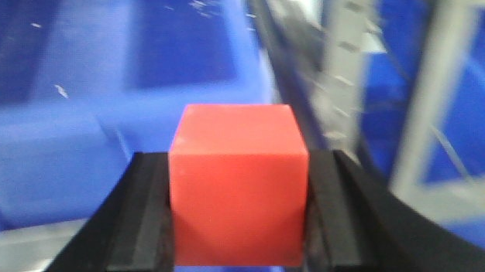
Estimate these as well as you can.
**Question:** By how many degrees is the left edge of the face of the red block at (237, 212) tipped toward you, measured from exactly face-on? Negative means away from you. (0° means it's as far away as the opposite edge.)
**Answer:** 5

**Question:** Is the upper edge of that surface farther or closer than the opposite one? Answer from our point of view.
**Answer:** closer

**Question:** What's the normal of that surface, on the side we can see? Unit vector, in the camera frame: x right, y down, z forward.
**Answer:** (0.07, 0.48, -0.87)

